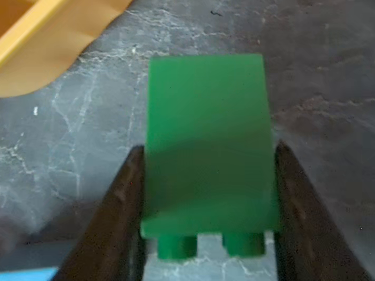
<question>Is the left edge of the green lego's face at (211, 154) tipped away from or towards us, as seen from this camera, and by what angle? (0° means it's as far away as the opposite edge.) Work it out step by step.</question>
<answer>Normal (right, down, forward): (-0.06, -0.15, -0.99)
Result: 0°</answer>
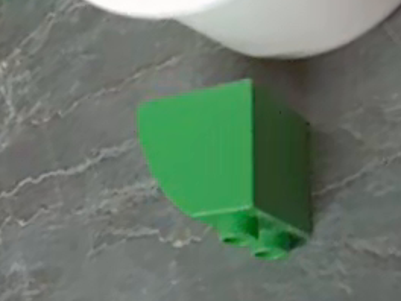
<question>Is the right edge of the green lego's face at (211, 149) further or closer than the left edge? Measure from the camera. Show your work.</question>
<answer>Normal (right, down, forward): (-0.49, -0.26, -0.83)
Result: Closer</answer>
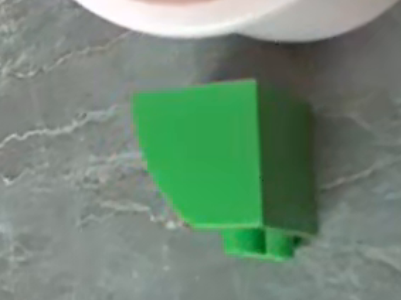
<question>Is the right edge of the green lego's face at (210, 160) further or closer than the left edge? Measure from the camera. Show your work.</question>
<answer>Normal (right, down, forward): (-0.43, -0.12, -0.89)
Result: Closer</answer>
